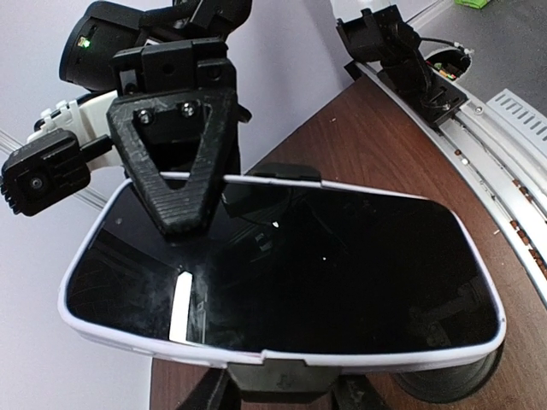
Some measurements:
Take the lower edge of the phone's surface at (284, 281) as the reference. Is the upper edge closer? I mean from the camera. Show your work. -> Normal (right, down, forward): (0.05, -0.72, -0.70)
Result: No
